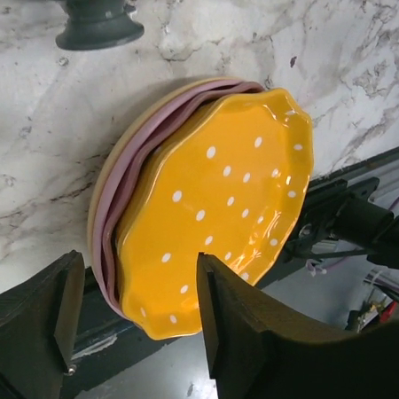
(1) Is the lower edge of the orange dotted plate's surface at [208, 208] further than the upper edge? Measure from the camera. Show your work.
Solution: Normal (right, down, forward): x=0.71, y=0.39, z=-0.58
Result: yes
